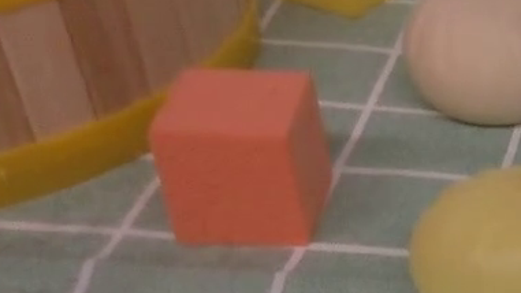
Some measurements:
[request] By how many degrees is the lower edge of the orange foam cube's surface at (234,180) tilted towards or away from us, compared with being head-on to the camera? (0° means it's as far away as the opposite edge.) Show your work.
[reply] Normal (right, down, forward): (-0.20, 0.51, -0.83)
Result: away by 33 degrees
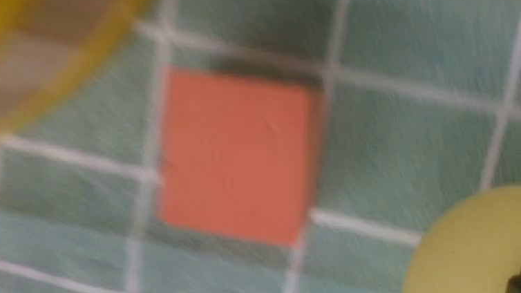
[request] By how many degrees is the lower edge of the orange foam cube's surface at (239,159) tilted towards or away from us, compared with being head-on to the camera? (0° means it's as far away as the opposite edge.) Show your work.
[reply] Normal (right, down, forward): (-0.19, 0.14, -0.97)
Result: away by 9 degrees
